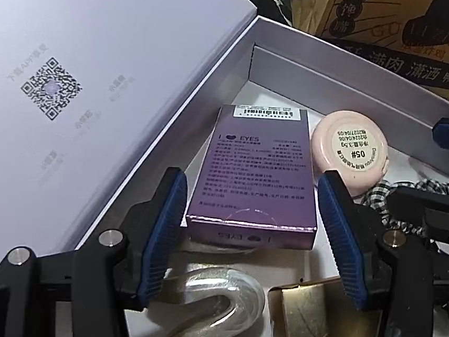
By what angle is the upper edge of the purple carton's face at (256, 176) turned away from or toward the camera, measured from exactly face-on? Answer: 48 degrees away
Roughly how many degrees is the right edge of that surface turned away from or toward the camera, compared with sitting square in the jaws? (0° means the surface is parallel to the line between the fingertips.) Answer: 1 degree away
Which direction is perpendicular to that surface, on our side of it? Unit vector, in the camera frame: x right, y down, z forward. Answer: (-0.02, -0.75, -0.66)
